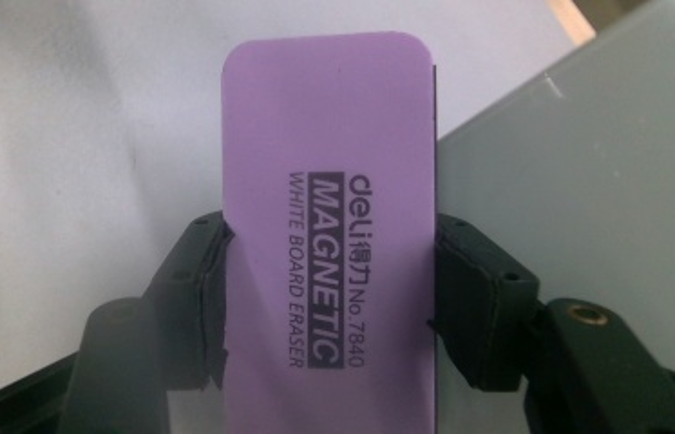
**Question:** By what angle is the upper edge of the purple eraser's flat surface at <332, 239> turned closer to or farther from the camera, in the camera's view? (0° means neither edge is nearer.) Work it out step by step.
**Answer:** Normal (right, down, forward): (0.01, -0.06, -1.00)
Result: 0°

